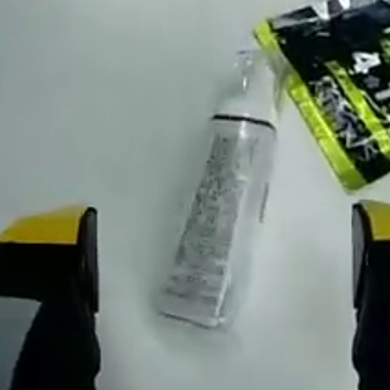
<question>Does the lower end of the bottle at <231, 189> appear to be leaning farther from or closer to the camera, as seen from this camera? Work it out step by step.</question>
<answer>Ends: lower <196, 324>; upper <262, 52>
Axis, upper to lower (right, down, forward): x=-0.26, y=0.89, z=-0.37
Result: closer</answer>
